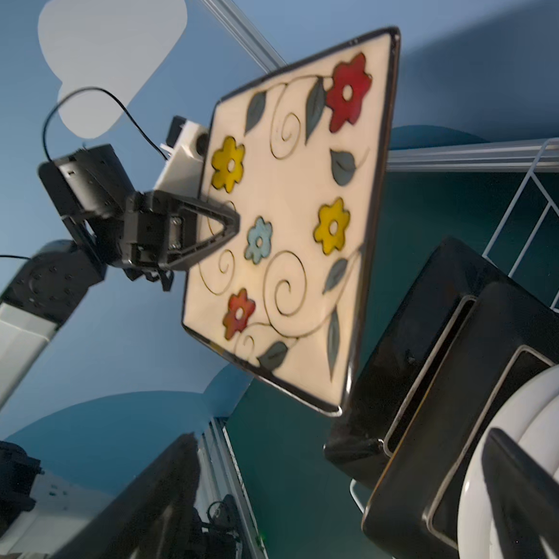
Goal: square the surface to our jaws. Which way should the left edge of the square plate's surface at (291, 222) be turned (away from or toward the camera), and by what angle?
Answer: Turn it 39° toward the camera.
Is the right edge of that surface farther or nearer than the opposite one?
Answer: Nearer.
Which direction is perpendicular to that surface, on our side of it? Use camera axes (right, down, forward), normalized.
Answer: (-0.75, -0.05, -0.66)
